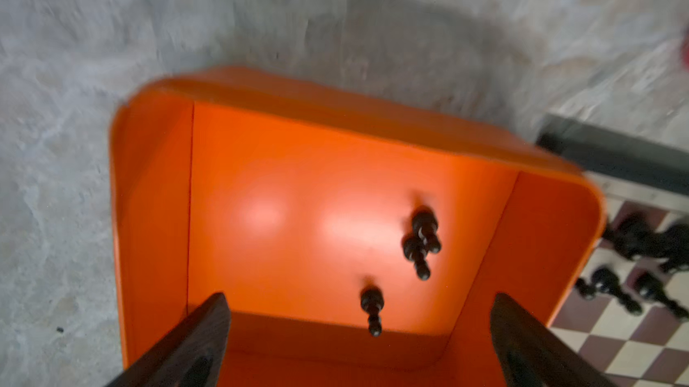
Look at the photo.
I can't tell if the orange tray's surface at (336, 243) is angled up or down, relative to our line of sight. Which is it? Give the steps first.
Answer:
Normal (right, down, forward): (0.00, 0.47, -0.88)
Result: Down.
